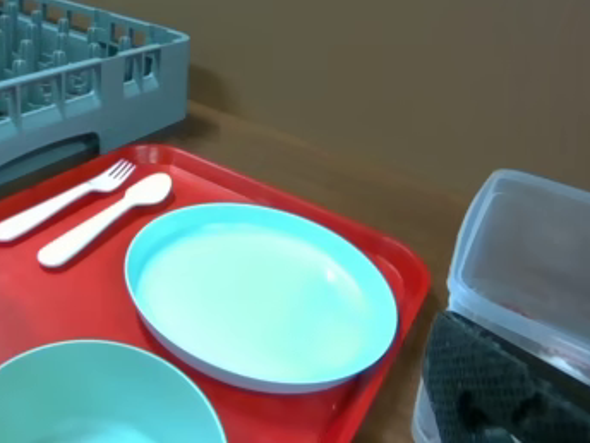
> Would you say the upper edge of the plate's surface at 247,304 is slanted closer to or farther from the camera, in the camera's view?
Farther
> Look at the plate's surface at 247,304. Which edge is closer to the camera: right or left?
Left
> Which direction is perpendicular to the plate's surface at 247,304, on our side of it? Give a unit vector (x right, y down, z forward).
(0.20, -0.83, -0.52)
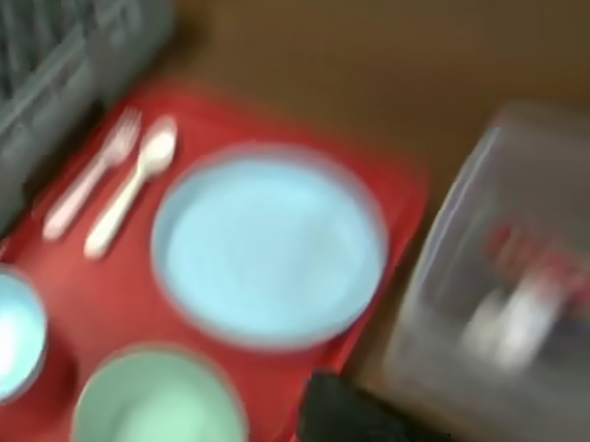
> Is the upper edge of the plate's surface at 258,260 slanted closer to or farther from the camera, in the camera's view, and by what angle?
Farther by 27 degrees
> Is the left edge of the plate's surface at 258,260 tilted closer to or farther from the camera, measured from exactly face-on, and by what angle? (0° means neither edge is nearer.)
Closer by 3 degrees
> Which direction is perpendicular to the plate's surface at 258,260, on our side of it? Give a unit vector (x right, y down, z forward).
(0.09, -0.51, -0.86)
